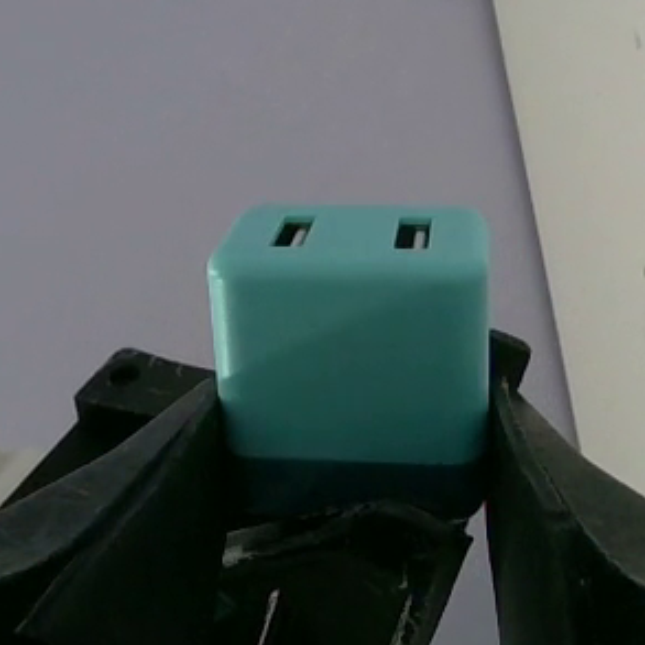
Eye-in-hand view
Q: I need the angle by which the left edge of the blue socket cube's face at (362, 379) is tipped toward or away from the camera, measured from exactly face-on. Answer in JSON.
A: {"direction": "away", "degrees": 6}
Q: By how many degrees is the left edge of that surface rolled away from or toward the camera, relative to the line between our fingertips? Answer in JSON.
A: {"direction": "away", "degrees": 3}
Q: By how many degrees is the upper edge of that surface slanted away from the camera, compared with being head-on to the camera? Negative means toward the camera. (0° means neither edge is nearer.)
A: -28
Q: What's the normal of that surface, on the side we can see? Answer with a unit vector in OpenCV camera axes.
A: (-0.13, 0.41, -0.90)
